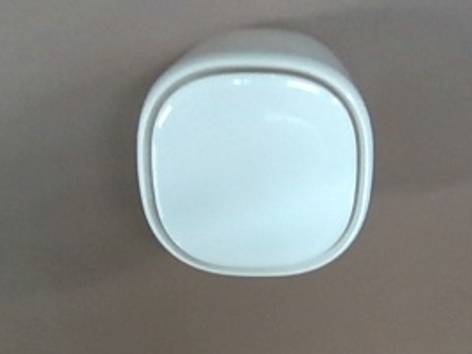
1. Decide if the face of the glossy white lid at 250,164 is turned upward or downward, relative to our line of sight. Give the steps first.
Normal (right, down, forward): [-0.04, 0.47, -0.88]
Result: Down
